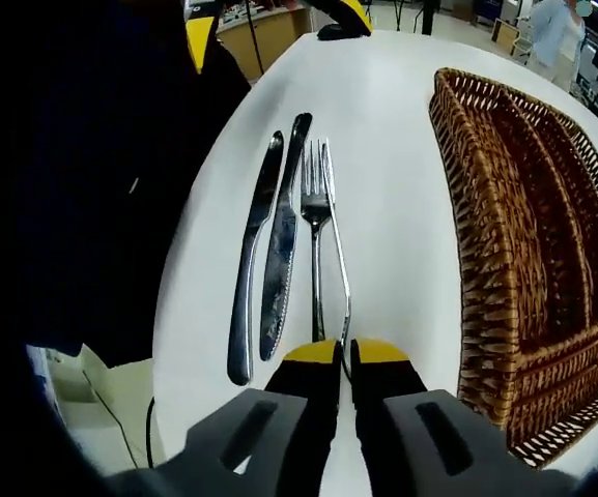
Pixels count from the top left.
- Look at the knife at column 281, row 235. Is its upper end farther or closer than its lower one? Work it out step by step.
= Ends: upper column 303, row 112; lower column 273, row 360
Axis, lower to upper (right, down, forward): (0.08, -0.95, 0.31)
Result: farther
